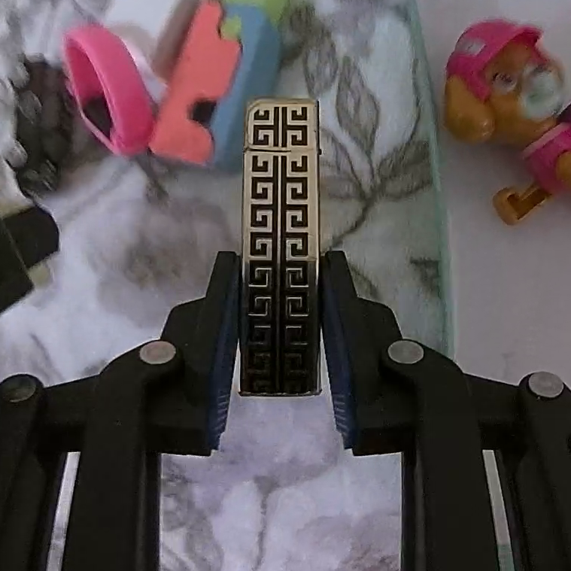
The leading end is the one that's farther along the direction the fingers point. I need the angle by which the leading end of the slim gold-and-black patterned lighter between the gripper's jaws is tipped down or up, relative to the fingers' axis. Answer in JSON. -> {"direction": "up", "degrees": 55}
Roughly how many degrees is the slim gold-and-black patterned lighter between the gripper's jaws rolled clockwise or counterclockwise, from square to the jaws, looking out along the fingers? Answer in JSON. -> {"direction": "none", "degrees": 0}
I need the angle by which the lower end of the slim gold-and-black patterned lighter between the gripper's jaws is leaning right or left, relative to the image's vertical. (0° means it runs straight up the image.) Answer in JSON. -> {"direction": "none", "degrees": 0}
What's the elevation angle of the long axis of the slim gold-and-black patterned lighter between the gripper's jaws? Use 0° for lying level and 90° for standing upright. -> 2°
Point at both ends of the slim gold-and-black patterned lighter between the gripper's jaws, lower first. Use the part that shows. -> <279, 397> and <280, 98>
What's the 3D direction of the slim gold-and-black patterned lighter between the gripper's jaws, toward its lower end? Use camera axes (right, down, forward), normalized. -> x=0.00, y=1.00, z=-0.05
